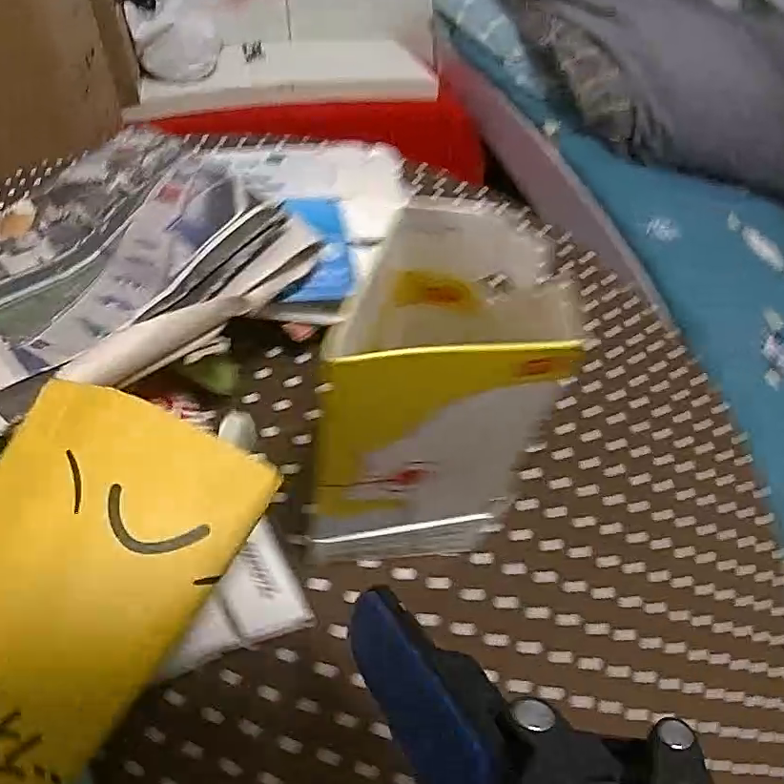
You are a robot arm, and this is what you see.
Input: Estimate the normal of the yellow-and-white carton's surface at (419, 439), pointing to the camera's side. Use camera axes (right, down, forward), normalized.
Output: (0.21, 0.76, -0.61)
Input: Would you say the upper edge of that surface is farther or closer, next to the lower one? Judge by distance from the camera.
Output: closer
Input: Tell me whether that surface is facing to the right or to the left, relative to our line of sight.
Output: right
